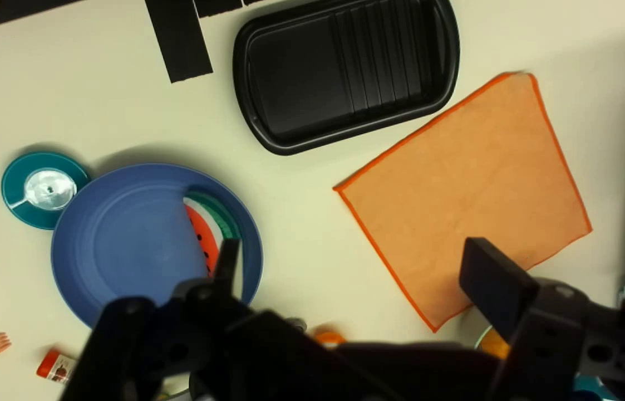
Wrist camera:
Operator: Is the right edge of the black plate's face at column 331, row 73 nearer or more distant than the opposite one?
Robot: More distant
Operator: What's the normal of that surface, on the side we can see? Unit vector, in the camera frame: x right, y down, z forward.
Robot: x=0.18, y=0.31, z=-0.93
